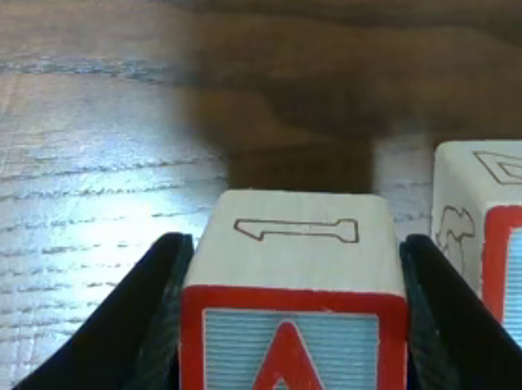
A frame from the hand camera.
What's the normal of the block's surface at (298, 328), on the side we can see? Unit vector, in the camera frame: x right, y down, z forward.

x=-0.09, y=0.38, z=-0.92

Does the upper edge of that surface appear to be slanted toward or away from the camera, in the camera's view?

toward

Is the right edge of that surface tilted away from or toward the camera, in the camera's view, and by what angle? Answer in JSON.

{"direction": "toward", "degrees": 2}

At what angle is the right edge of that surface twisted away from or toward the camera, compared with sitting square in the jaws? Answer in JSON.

{"direction": "toward", "degrees": 3}

